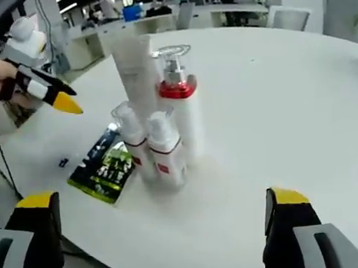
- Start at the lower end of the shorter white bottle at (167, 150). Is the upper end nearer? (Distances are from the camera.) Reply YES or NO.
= YES
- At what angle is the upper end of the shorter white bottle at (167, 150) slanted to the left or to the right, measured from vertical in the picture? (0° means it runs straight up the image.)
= 14° left.
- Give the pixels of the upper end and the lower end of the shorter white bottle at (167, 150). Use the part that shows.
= (157, 111) and (177, 188)
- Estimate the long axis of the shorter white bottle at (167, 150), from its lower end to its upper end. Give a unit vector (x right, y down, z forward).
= [-0.15, -0.80, -0.59]
